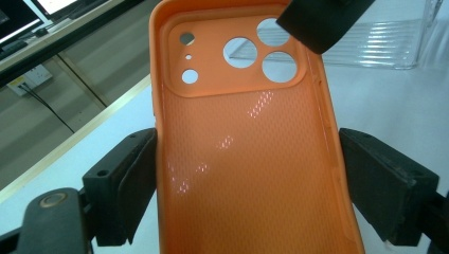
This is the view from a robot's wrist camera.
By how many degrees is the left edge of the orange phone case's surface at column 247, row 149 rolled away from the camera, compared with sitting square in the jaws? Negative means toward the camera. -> 0
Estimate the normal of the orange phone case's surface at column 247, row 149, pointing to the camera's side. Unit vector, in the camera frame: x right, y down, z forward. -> x=0.00, y=-0.21, z=-0.98
